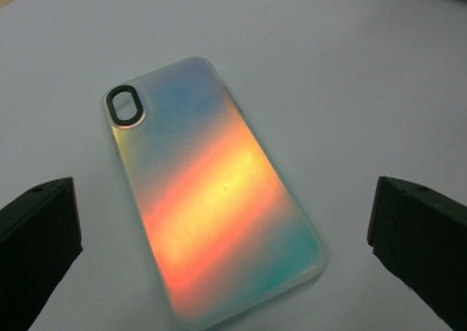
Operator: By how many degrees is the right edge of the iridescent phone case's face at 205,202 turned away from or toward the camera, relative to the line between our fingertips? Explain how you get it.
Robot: Normal (right, down, forward): (0.01, -0.48, -0.88)
Line between the fingertips: (0.99, 0.00, 0.11)
Result: Toward by 5 deg.
